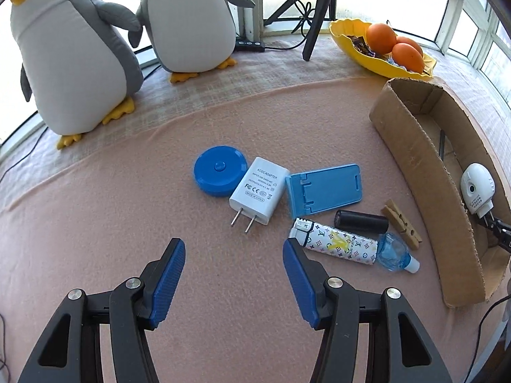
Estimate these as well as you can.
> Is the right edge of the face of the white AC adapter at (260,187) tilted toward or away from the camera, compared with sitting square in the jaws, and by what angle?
5° toward
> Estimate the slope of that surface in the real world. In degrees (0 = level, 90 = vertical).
1°
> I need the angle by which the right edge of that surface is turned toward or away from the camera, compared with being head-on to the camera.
3° away
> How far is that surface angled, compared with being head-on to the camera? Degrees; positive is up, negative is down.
27
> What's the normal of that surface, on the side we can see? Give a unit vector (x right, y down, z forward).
[0.02, -0.44, -0.90]
